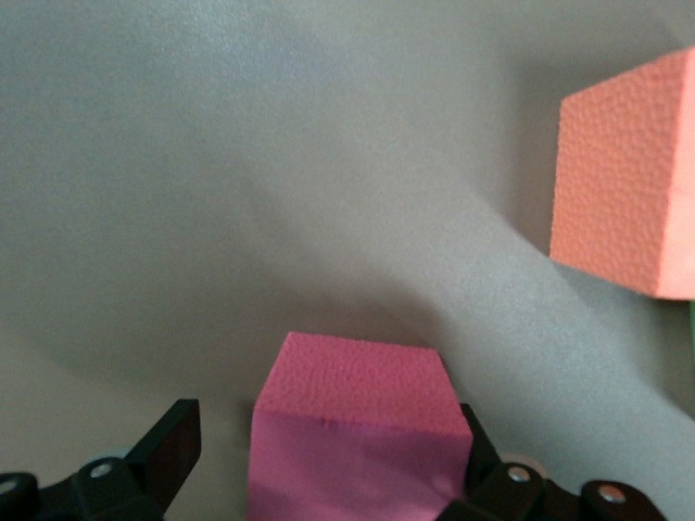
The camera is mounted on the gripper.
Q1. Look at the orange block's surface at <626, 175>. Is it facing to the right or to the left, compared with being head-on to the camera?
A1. to the left

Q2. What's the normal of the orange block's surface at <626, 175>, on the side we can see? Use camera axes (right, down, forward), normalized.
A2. [-1.00, 0.00, 0.02]

